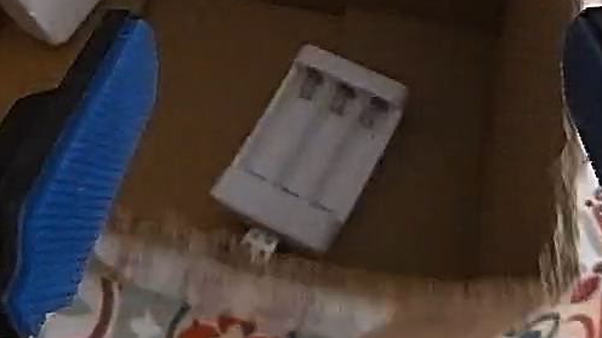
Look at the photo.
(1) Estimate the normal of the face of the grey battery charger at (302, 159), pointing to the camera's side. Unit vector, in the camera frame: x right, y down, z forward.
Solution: x=-0.09, y=-0.20, z=-0.98
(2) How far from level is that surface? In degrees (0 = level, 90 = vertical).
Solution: 5 degrees
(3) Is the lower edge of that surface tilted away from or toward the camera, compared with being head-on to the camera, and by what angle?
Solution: Toward the camera by 12 degrees
